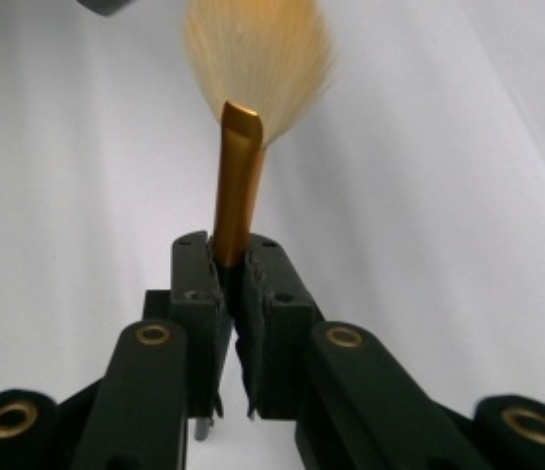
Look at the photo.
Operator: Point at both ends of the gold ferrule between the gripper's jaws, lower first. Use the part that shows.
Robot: (228, 266) and (245, 103)
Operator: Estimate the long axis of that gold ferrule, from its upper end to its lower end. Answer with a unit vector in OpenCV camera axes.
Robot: x=-0.13, y=0.90, z=0.41
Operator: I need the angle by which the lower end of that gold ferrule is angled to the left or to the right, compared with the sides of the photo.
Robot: 6 deg left.
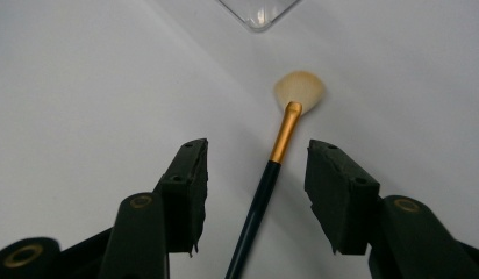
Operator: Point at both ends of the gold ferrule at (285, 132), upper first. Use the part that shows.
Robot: (296, 102) and (275, 161)
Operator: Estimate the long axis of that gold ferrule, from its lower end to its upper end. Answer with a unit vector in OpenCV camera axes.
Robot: x=0.36, y=-0.92, z=0.13
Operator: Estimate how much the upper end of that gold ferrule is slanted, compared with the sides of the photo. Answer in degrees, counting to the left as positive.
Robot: -20
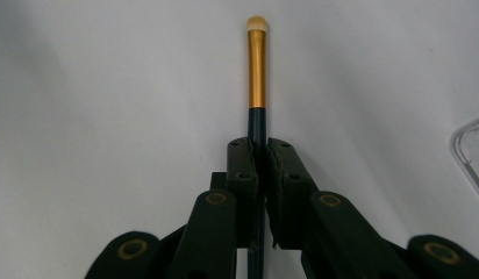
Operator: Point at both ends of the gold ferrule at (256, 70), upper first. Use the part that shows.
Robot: (256, 30) and (256, 107)
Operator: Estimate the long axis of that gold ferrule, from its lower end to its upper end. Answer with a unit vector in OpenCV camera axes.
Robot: x=0.00, y=-1.00, z=0.09
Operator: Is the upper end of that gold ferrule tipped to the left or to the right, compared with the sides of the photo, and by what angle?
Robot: 0 deg.
